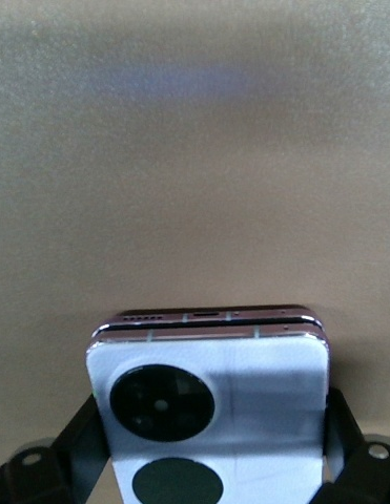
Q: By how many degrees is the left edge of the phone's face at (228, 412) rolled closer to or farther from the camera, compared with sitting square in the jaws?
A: Closer by 1 deg
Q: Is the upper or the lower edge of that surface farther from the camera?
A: Lower
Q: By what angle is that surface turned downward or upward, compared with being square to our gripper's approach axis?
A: Down by 16 deg
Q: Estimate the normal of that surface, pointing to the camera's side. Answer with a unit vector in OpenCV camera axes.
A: (-0.08, 0.38, -0.92)
